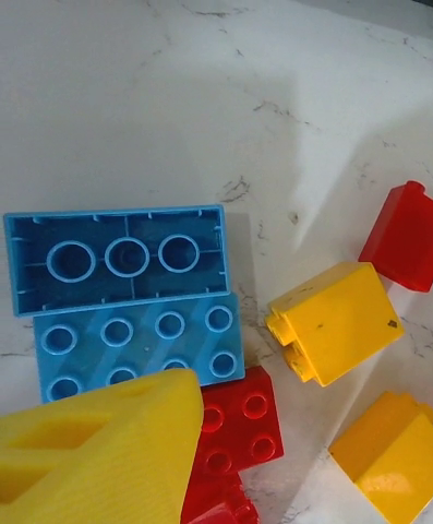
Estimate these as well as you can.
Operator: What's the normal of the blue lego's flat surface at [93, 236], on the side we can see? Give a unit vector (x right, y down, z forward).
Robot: [0.10, -0.01, -0.99]
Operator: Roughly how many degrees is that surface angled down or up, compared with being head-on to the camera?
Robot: 4° up
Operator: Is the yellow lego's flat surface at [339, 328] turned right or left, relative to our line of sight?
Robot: right
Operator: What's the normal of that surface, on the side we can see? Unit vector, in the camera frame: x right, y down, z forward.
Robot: [0.07, -0.01, -1.00]
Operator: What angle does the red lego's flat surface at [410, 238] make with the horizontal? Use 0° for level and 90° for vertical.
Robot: 1°
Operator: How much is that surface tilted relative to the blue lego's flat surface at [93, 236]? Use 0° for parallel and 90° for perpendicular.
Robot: 3°
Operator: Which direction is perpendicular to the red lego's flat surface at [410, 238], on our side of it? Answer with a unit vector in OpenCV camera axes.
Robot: [0.06, 0.02, -1.00]
